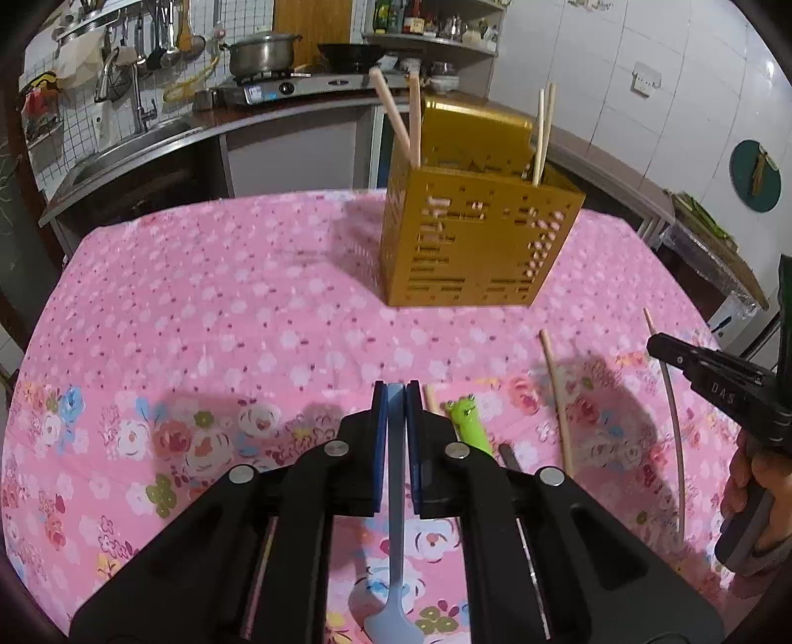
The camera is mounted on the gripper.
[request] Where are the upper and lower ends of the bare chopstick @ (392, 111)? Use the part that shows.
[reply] (372, 67) and (411, 157)
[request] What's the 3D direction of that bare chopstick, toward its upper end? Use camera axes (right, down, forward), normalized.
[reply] [-0.30, -0.29, -0.91]
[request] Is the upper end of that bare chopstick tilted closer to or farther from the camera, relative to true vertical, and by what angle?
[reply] 23 deg closer
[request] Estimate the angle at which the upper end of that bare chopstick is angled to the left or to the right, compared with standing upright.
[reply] 25 deg left
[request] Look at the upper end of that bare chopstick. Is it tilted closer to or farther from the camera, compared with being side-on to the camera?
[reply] closer
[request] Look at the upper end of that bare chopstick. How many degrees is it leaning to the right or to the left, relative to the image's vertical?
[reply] 23 deg left
